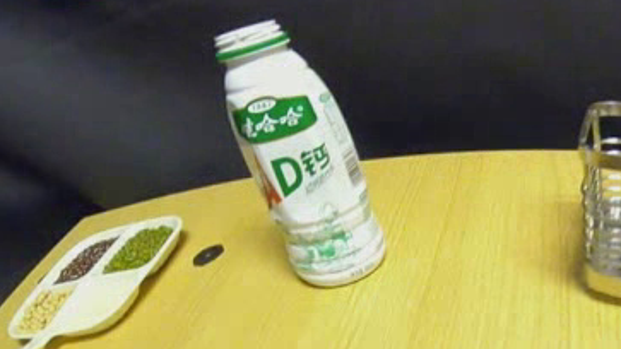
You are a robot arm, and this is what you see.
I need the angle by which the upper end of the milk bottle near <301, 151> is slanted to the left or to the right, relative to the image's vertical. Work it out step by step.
Ends: upper <250, 24>; lower <349, 283>
Result: to the left by 21°

